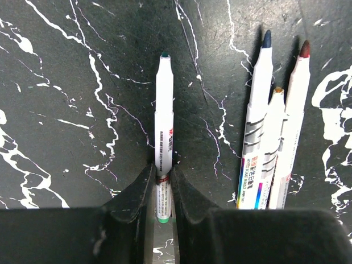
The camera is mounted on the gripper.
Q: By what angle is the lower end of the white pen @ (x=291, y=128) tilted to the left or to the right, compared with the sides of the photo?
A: 10° left
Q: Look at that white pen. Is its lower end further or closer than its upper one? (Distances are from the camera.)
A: Further
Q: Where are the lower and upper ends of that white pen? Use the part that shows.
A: (x=276, y=210) and (x=307, y=40)
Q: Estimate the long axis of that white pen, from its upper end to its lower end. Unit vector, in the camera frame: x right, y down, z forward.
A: [0.16, 0.80, 0.58]
